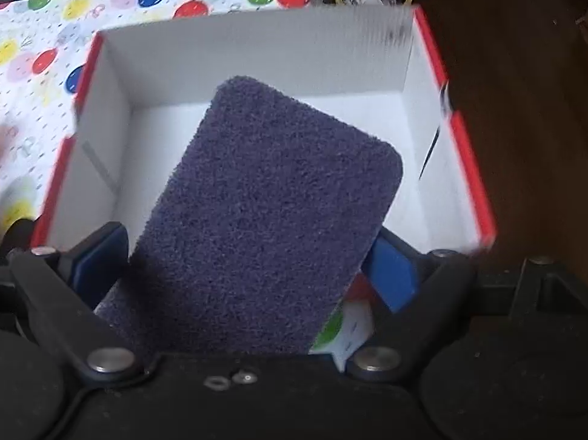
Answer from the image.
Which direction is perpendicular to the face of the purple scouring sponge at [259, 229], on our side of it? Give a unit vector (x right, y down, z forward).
x=0.05, y=0.02, z=-1.00
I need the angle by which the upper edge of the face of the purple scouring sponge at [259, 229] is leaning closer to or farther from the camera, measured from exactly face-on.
3° closer to the camera
